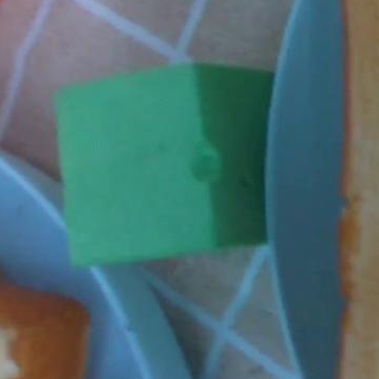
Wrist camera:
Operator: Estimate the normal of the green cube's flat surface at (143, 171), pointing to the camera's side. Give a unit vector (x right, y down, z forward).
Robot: (-0.66, 0.08, -0.74)
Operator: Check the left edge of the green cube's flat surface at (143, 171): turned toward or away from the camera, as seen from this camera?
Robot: Away.
